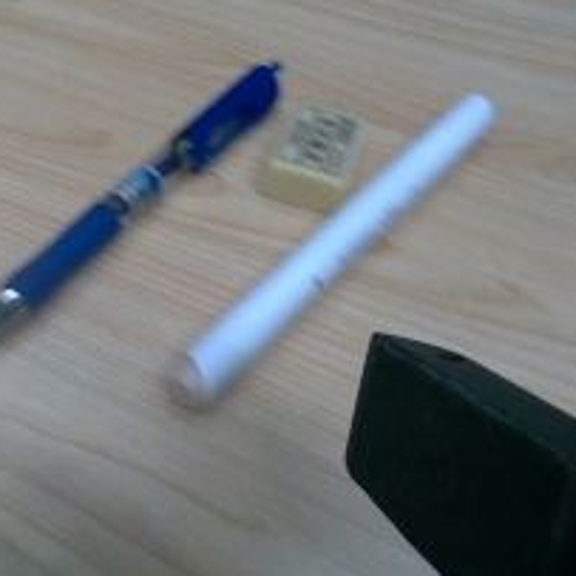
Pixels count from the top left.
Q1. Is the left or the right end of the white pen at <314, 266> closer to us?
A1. the left end

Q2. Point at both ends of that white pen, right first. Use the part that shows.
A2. <488, 101> and <174, 398>

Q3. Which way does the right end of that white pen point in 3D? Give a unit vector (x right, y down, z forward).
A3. (0.53, -0.54, 0.66)

